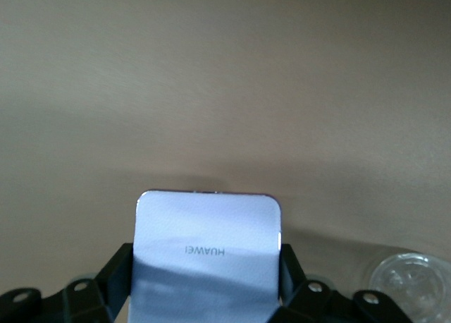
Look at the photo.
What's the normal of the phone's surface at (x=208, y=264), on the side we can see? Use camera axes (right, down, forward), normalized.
(-0.02, -0.12, -0.99)
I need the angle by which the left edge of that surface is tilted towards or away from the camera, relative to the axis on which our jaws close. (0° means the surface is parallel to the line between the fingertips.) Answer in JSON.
{"direction": "away", "degrees": 1}
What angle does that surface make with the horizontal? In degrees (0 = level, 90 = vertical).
13°
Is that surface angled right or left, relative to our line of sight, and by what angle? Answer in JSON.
{"direction": "left", "degrees": 4}
